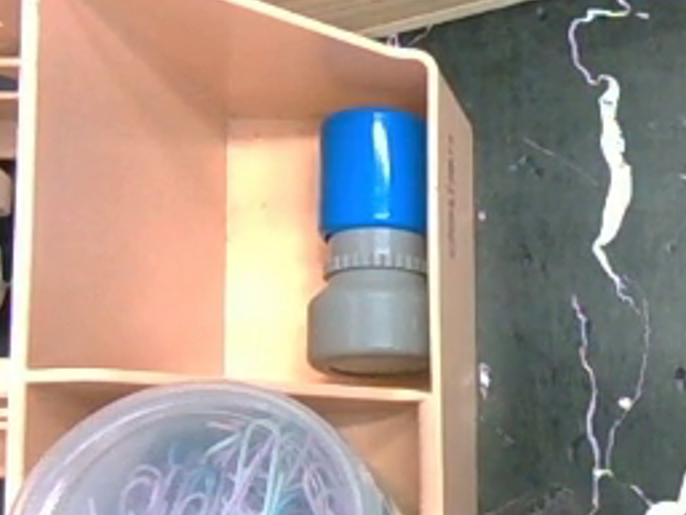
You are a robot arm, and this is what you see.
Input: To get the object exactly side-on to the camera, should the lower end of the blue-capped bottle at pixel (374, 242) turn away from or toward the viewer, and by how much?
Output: turn it away from the viewer by 16°
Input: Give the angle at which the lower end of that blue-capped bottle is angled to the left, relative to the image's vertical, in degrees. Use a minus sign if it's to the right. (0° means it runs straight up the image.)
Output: 1
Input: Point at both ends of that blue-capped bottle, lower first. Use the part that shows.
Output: (373, 375) and (377, 107)
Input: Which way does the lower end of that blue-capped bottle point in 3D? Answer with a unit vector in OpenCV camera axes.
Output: x=-0.04, y=0.96, z=-0.27
